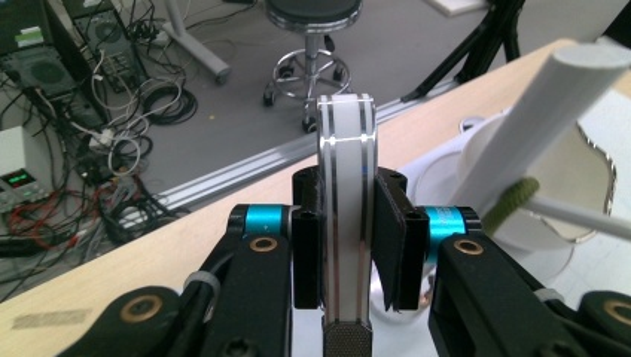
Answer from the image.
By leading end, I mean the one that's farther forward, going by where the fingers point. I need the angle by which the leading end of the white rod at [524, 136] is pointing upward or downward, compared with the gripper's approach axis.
Downward by 55 deg
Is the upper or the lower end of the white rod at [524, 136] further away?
The lower end
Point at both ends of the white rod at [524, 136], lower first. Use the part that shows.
[460, 209] and [608, 43]
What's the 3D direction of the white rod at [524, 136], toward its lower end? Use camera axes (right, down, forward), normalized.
(-0.12, 0.61, 0.78)
